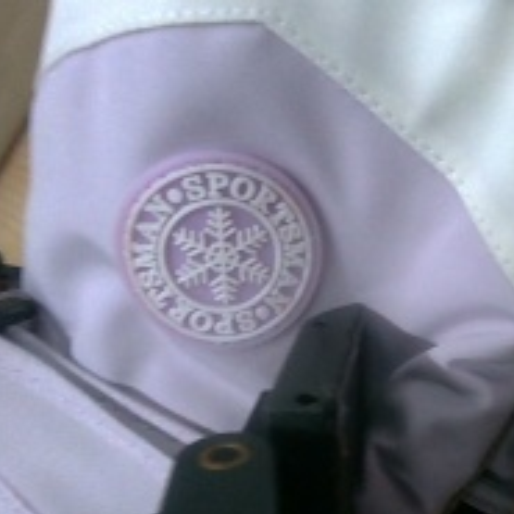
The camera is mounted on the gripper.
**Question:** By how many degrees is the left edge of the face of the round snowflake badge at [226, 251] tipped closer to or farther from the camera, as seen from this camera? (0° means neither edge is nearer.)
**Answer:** 12 degrees farther

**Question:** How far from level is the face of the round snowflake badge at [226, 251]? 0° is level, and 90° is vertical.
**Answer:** 49 degrees

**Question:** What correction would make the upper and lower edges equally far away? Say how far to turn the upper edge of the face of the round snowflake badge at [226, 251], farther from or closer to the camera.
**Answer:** Turn it 10 degrees farther from the camera

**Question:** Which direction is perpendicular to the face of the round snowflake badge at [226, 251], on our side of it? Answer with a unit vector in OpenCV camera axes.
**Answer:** x=-0.16, y=0.18, z=-0.97

